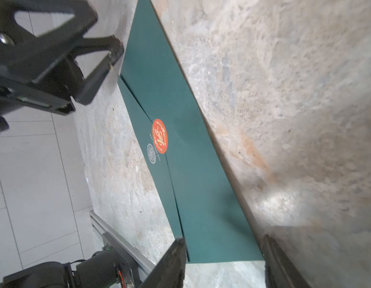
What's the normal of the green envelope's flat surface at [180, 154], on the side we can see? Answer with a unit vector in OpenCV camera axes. (-0.81, 0.13, -0.57)
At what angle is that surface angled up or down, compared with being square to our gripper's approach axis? Up by 14°.
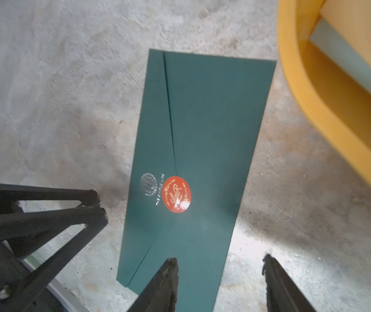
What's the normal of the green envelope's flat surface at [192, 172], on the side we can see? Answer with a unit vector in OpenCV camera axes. (-0.52, 0.02, -0.85)
